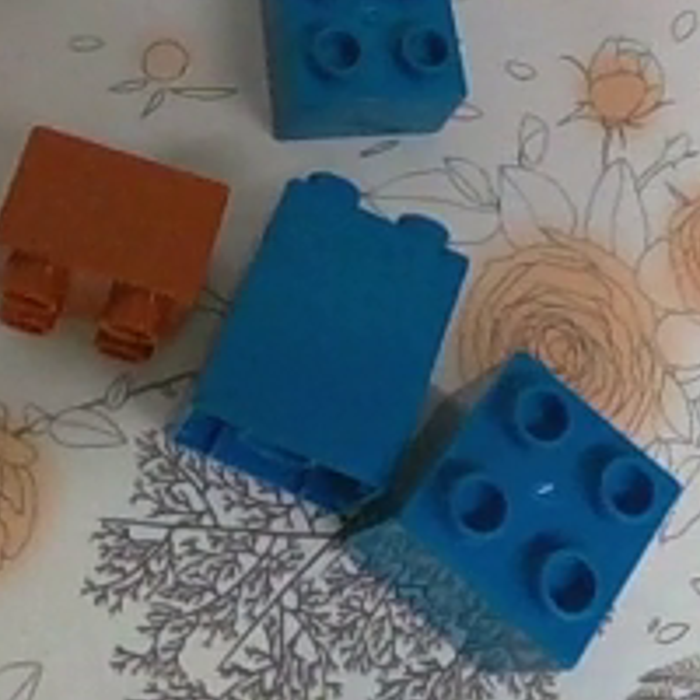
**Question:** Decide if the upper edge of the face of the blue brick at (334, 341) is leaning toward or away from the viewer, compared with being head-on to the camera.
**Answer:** away

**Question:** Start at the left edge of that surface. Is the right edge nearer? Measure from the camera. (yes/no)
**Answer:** no

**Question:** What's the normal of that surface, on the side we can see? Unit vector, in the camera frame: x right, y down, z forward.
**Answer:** [0.21, -0.21, -0.95]

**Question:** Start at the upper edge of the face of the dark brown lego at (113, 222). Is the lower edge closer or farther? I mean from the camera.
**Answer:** closer

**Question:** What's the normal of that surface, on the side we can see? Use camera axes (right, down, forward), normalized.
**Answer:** [0.22, -0.20, -0.96]

